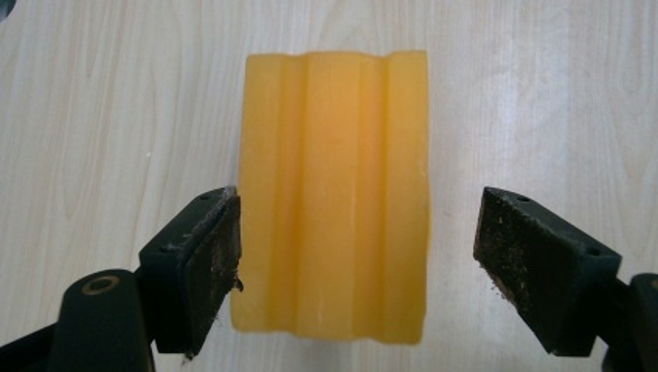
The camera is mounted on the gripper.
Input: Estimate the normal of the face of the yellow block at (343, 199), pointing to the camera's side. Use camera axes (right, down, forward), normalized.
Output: x=-0.10, y=-0.08, z=-0.99
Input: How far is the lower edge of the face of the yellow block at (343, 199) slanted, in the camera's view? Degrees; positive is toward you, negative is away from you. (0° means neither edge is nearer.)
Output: 2
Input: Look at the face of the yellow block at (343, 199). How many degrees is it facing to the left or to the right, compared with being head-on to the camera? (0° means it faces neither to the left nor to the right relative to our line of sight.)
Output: Left by 3°
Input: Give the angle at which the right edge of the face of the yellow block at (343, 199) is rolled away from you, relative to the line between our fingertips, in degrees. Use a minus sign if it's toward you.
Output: -6
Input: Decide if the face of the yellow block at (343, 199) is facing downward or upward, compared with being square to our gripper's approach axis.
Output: Up
